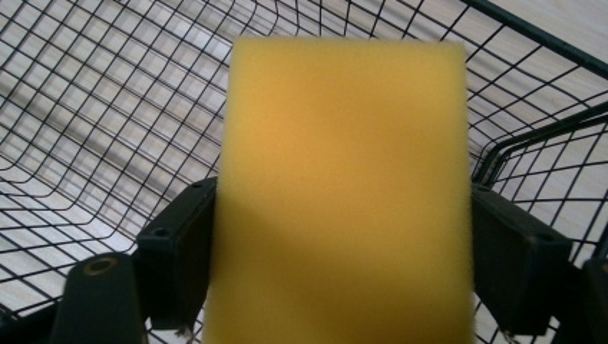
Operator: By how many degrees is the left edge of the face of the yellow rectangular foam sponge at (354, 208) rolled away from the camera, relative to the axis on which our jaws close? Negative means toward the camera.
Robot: 1
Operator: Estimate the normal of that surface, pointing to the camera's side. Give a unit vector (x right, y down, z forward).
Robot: x=0.00, y=-0.15, z=-0.99
